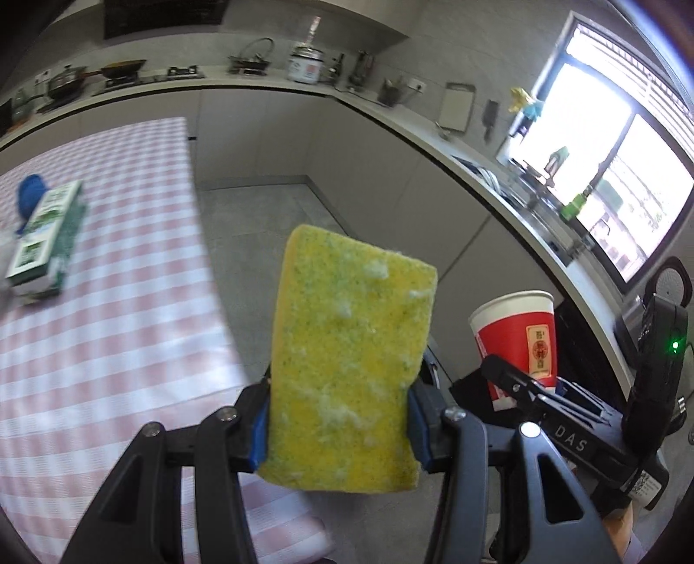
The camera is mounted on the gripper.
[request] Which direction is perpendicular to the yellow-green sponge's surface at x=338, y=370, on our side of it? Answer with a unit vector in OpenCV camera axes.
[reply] (0.28, -0.25, -0.93)
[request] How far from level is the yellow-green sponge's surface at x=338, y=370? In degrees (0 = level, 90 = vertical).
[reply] 27 deg.
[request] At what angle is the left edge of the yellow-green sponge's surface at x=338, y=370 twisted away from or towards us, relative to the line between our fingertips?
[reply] Towards by 14 deg.
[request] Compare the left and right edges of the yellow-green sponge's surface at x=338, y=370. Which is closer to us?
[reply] Left.
